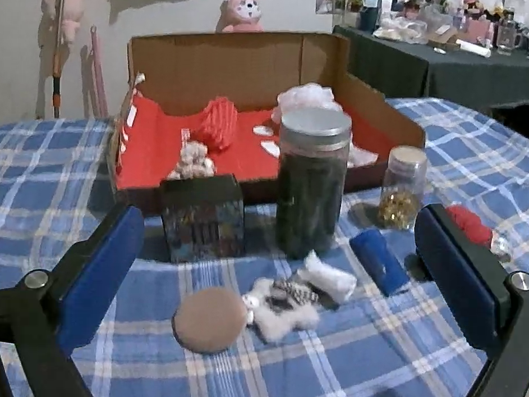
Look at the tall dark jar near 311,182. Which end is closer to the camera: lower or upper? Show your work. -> Ends: upper 317,103; lower 304,260
Axis, lower to upper (right, down, forward): x=0.01, y=-0.84, z=-0.55
Result: upper
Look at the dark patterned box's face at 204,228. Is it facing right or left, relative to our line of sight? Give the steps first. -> Normal (right, down, forward): x=0.28, y=0.57, z=-0.77
Result: right
